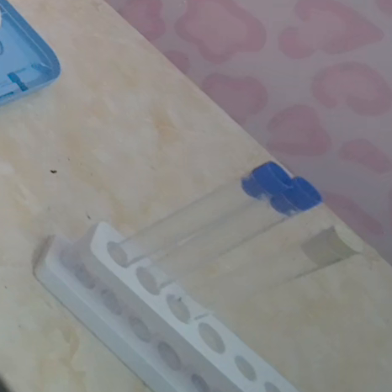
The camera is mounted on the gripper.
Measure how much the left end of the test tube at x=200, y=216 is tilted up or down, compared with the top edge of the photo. down by 28°
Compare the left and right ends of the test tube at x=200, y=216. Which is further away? the left end
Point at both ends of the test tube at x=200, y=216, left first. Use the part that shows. x=122, y=257 and x=286, y=171
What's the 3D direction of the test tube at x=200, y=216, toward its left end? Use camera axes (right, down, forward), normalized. [-0.69, 0.49, 0.53]
